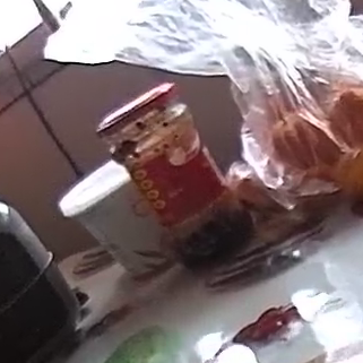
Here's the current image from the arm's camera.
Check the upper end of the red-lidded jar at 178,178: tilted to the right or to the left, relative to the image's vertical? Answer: Left
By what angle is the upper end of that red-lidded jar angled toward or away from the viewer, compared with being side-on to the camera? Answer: Toward by 12 degrees
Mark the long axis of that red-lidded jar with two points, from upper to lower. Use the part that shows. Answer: 129,99 and 228,258
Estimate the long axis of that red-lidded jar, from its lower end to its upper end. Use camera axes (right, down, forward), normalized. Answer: x=-0.52, y=-0.83, z=-0.21
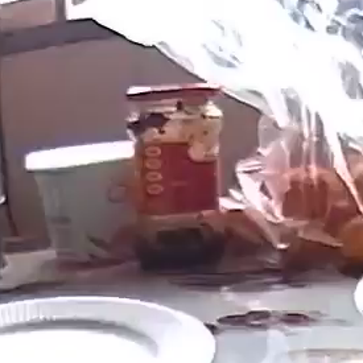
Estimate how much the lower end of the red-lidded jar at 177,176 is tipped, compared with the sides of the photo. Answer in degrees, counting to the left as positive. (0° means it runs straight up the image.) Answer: -1
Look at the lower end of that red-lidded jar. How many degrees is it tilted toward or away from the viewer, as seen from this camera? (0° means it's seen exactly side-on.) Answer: Away by 7 degrees
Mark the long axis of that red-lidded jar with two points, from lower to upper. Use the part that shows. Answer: 178,268 and 176,84
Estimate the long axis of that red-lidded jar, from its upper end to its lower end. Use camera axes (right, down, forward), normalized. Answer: x=0.03, y=0.99, z=0.13
